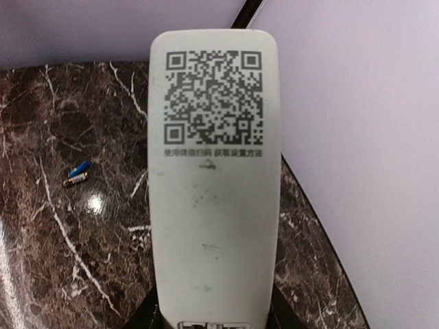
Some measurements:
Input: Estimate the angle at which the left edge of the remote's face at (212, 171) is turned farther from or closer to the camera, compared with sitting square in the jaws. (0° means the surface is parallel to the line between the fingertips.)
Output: farther from the camera by 3 deg
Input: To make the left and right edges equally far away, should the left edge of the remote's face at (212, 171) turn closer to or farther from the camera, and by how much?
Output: turn it closer to the camera by 3 deg
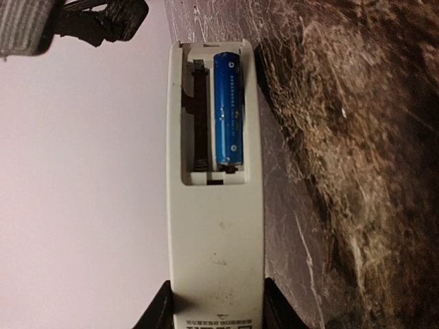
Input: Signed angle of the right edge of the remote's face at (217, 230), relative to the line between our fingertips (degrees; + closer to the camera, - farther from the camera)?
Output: -2
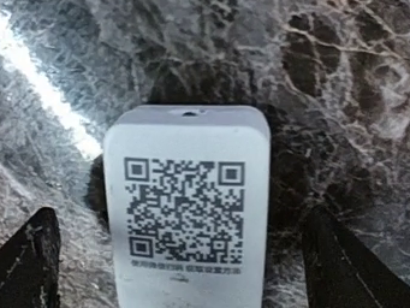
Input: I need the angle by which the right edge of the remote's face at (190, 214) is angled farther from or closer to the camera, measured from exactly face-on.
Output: closer to the camera by 8 deg
